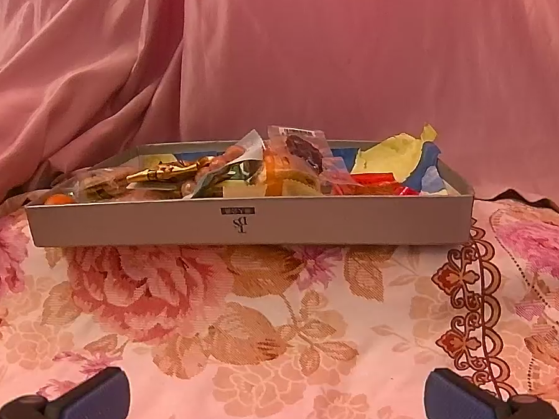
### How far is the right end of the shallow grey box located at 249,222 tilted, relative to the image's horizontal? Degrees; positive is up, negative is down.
1

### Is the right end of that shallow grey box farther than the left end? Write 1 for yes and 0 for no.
0

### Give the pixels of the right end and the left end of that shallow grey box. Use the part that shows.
473,222 and 26,227

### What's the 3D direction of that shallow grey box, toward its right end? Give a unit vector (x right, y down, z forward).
x=0.99, y=-0.01, z=-0.11

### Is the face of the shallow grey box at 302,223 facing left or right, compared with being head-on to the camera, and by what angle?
3 deg left

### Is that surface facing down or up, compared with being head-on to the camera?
down

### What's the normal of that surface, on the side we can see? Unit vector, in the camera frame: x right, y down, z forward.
x=-0.09, y=0.41, z=-0.91

